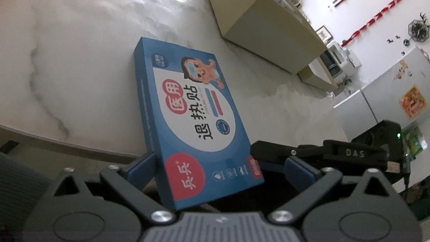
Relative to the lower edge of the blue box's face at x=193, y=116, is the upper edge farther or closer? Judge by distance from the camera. farther
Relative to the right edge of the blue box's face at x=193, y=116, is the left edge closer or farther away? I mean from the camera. closer
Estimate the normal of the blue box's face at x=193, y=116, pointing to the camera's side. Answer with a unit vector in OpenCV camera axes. [0.56, -0.48, -0.67]
